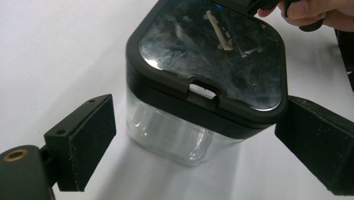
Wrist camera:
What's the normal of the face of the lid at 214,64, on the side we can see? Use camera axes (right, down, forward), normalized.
(0.21, -0.51, -0.84)
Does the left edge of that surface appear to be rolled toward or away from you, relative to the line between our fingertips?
Toward
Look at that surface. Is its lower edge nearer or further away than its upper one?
Nearer
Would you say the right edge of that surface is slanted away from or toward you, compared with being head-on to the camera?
Away
